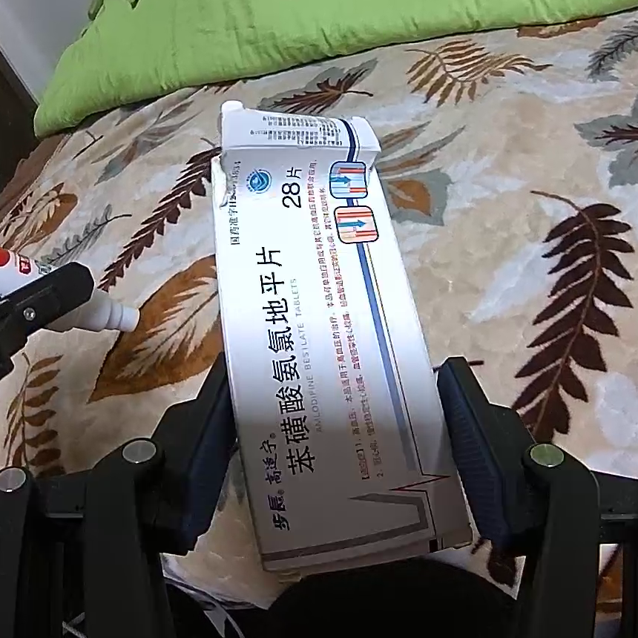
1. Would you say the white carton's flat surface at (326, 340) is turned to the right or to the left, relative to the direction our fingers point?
right
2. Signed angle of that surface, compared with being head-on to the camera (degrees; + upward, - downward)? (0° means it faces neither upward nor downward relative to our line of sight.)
17
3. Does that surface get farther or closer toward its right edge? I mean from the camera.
farther
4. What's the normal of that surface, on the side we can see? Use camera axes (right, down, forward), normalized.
[0.19, -0.33, -0.93]
